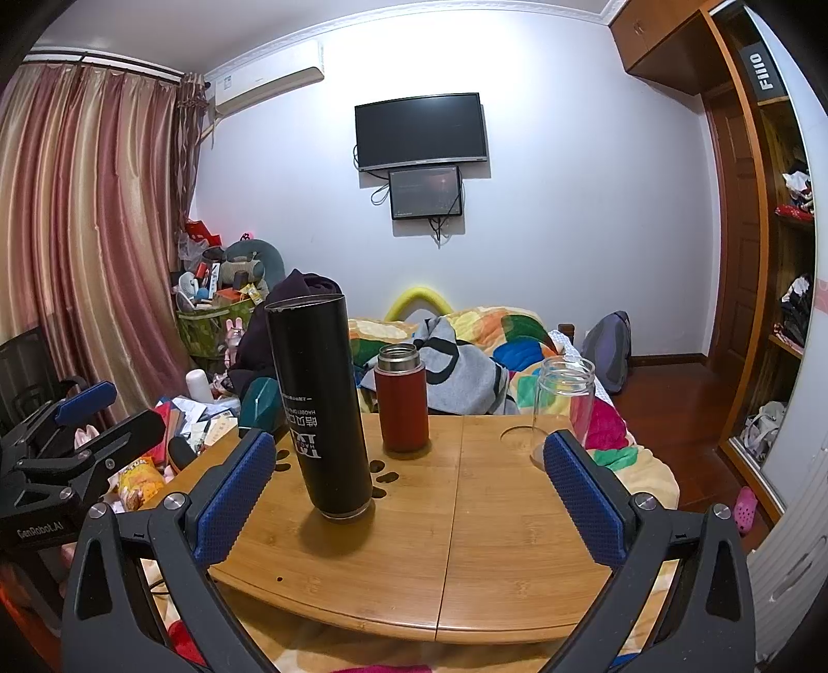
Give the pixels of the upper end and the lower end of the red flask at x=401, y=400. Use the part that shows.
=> x=395, y=344 and x=408, y=455
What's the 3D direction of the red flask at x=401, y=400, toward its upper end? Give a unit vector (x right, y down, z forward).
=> (-0.09, -0.97, -0.24)
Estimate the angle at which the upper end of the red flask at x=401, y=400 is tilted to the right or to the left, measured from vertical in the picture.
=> to the left by 6 degrees
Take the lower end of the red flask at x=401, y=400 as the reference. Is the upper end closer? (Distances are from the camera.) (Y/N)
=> Y
